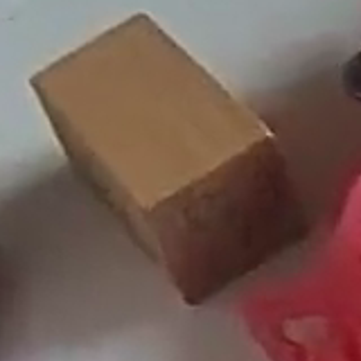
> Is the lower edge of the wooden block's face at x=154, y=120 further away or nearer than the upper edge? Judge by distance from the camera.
Nearer
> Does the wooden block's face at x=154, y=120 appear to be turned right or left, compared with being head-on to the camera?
Left
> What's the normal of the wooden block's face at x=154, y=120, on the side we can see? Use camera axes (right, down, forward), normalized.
(-0.30, -0.71, -0.64)
